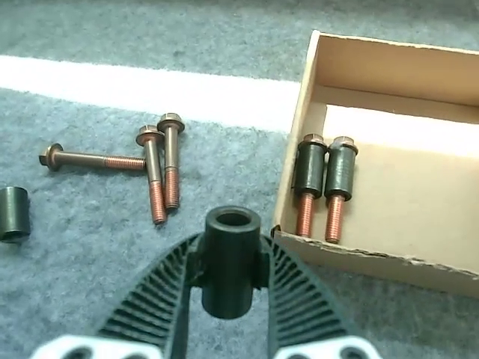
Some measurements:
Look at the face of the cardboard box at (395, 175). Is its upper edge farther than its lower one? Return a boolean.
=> true
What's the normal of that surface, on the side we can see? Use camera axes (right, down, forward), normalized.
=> x=-0.05, y=-0.48, z=-0.87
